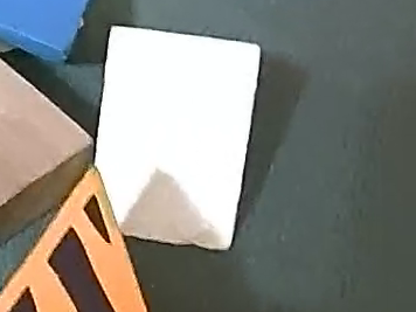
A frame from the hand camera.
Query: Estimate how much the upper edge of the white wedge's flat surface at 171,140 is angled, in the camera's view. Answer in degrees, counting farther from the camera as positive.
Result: -1
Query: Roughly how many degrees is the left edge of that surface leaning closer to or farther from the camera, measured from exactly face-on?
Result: 0°
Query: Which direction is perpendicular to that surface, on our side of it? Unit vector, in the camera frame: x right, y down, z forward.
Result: (0.05, 0.04, -1.00)
